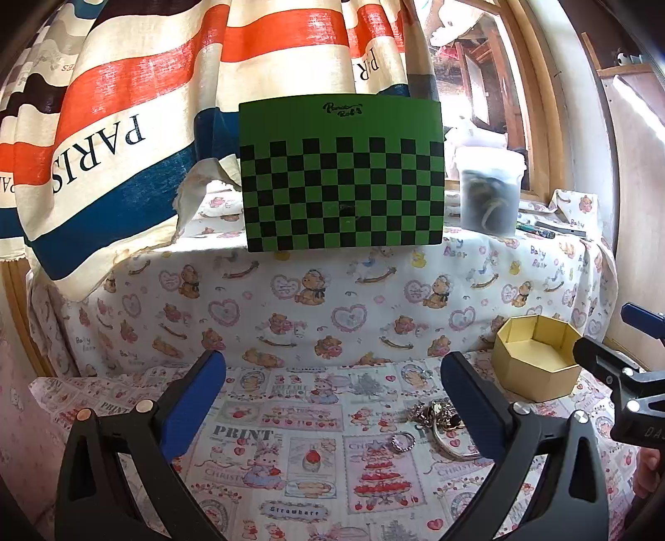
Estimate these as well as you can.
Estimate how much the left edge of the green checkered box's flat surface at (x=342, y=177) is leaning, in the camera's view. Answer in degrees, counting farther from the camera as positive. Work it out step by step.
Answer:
Normal (right, down, forward): x=0.04, y=0.35, z=-0.94
Result: -5
